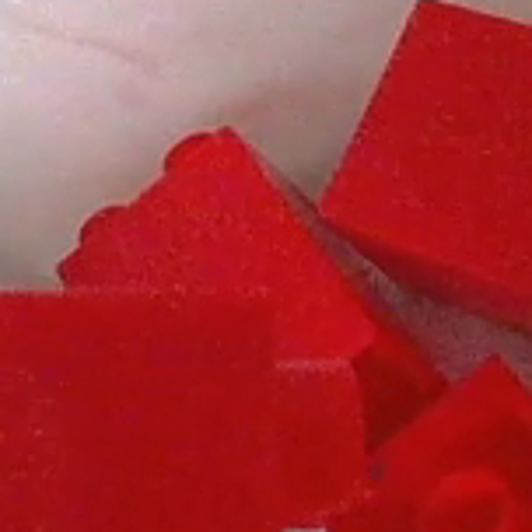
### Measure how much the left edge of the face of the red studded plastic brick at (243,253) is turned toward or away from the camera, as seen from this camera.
20° away from the camera.

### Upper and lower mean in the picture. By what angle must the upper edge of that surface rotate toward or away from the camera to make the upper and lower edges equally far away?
Turn it 21° toward the camera.

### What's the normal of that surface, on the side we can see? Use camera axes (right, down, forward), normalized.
[-0.30, -0.33, -0.89]

